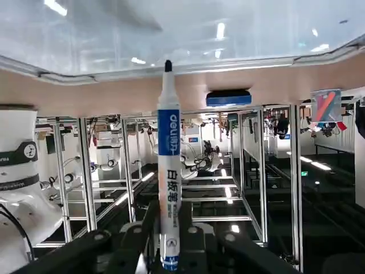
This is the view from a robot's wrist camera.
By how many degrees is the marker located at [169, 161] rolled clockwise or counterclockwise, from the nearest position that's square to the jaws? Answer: 0°
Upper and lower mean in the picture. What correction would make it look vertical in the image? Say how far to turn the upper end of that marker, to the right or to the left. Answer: 0°
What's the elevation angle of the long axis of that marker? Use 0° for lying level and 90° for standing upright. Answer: 86°
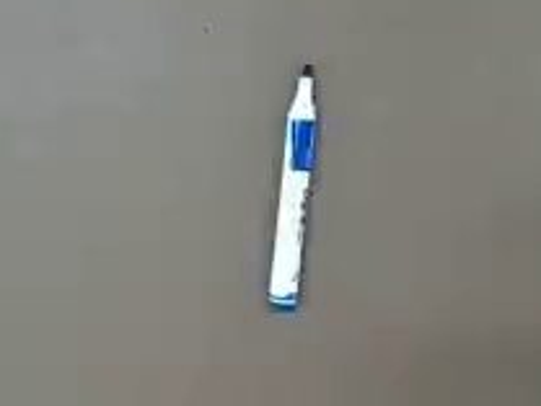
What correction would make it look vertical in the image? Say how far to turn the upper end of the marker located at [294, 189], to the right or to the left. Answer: Turn it 6° left
